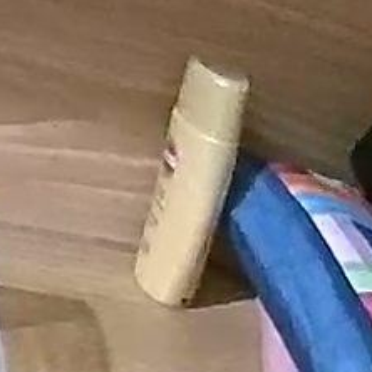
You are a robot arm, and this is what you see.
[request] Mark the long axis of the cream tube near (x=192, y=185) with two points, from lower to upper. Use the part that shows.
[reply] (x=160, y=304) and (x=219, y=66)
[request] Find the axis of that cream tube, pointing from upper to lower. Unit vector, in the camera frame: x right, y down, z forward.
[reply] x=-0.27, y=0.91, z=0.32
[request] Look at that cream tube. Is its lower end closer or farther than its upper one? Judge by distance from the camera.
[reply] Farther
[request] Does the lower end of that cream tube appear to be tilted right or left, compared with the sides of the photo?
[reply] Left
